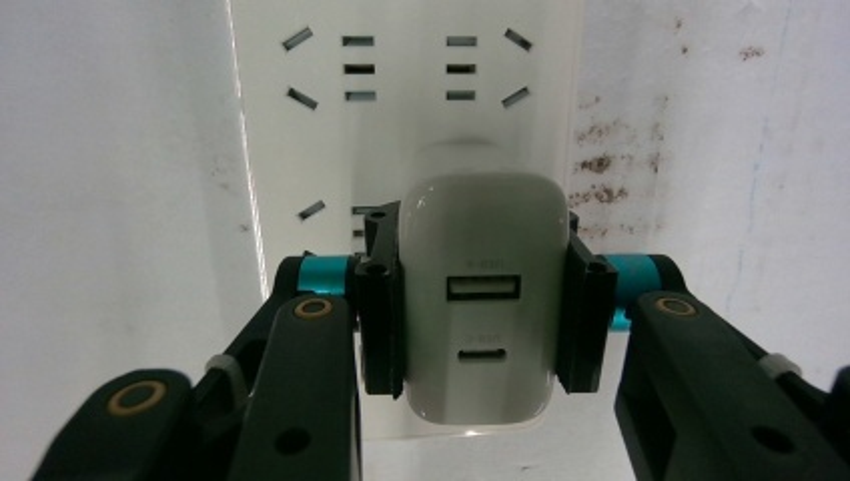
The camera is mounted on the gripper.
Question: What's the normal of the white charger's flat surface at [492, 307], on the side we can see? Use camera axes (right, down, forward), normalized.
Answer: [0.04, 0.25, -0.97]

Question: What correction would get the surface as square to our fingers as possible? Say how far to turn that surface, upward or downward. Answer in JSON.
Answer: {"turn": "down", "degrees": 4}

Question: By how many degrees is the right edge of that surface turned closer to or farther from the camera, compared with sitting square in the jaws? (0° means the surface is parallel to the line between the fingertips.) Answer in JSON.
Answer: {"direction": "farther", "degrees": 2}

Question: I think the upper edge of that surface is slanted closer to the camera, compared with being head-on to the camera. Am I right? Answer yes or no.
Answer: yes

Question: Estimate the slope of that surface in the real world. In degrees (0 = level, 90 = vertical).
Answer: 4 degrees

